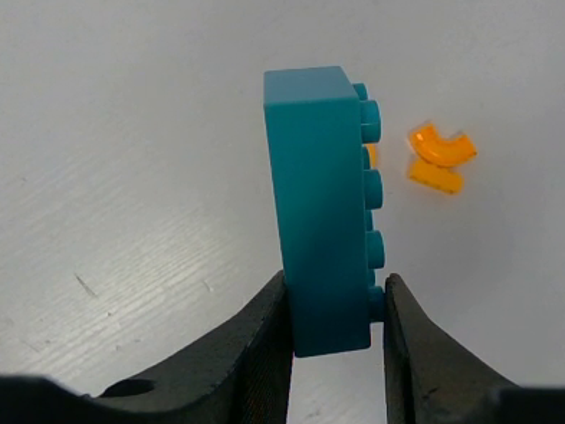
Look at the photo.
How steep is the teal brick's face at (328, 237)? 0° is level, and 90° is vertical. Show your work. Normal (right, down, forward): (0.04, 0.42, -0.91)
Up: (0.01, -0.07, -1.00)
Result: 29°
